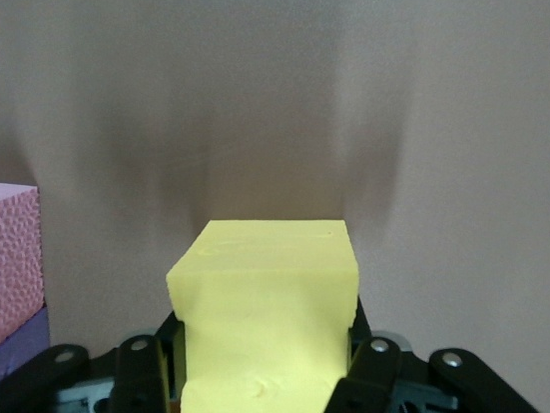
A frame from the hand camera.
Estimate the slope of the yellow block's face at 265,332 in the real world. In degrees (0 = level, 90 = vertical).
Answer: 3°
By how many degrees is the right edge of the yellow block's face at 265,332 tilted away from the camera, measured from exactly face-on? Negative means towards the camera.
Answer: -5
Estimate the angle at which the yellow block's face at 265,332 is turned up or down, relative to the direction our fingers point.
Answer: 4° down
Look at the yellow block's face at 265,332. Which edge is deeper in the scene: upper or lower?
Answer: Lower
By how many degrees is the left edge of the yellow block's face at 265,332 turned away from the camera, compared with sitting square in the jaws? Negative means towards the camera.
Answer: 0
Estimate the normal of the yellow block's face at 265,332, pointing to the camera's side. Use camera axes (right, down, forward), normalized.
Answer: [-0.05, 0.23, -0.97]
